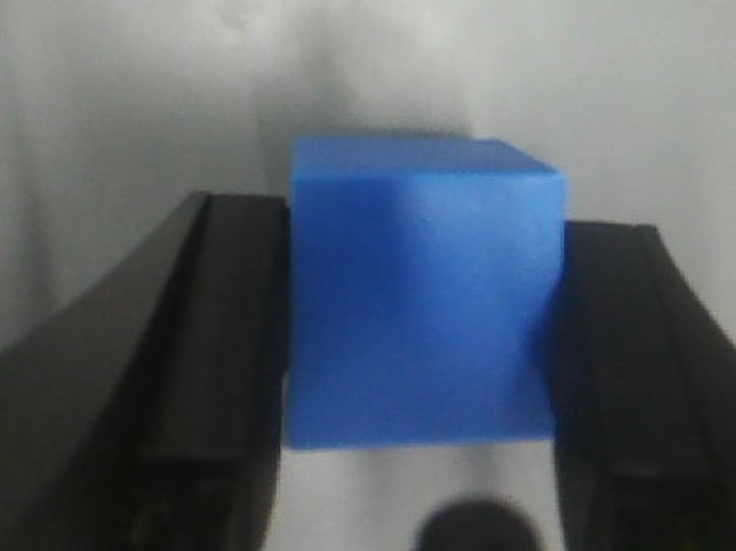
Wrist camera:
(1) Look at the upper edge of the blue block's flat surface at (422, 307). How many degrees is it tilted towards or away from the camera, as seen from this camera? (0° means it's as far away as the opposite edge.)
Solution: 20° towards the camera.
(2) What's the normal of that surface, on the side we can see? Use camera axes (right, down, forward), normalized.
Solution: x=0.06, y=0.30, z=-0.95
